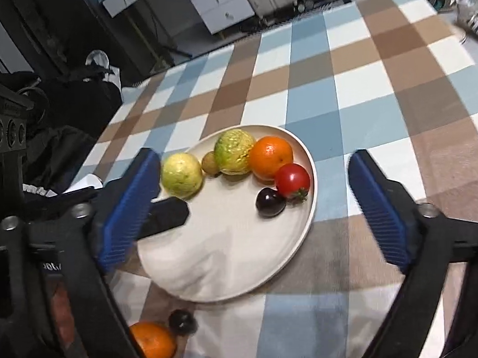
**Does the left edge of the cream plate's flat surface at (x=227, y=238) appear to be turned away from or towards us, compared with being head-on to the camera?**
Away

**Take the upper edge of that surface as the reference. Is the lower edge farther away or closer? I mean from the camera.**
Closer

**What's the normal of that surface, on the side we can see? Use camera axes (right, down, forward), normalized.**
[-0.50, -0.53, -0.68]

